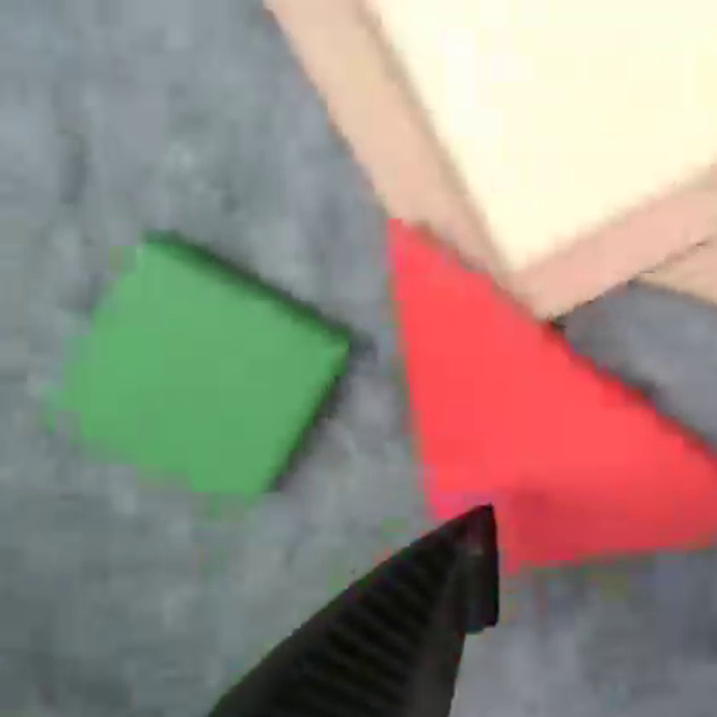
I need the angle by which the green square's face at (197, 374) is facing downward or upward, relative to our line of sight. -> Downward by 18 degrees.
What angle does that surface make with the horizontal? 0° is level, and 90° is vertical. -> 2 degrees.
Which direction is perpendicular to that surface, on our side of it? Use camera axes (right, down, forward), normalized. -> (-0.07, 0.29, -0.96)
